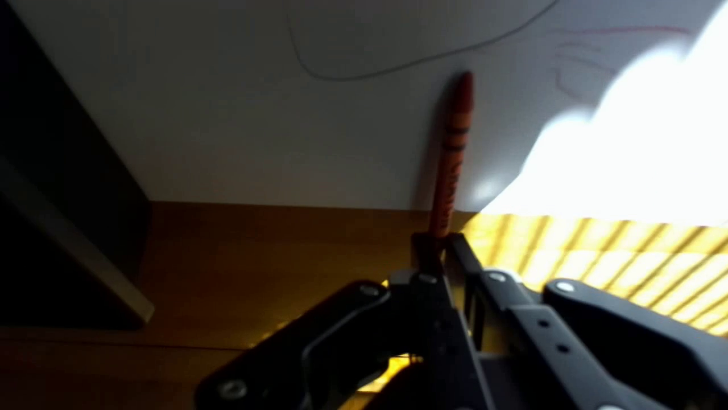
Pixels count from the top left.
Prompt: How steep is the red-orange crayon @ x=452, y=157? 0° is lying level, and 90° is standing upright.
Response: 6°

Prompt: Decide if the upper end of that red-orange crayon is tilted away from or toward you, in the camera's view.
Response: Toward

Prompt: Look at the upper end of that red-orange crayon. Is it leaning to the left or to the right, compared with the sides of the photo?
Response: Right

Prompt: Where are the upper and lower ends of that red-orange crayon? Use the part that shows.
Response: x=468, y=71 and x=436, y=237

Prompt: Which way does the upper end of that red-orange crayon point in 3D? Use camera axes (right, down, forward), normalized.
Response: x=0.00, y=-0.69, z=-0.72

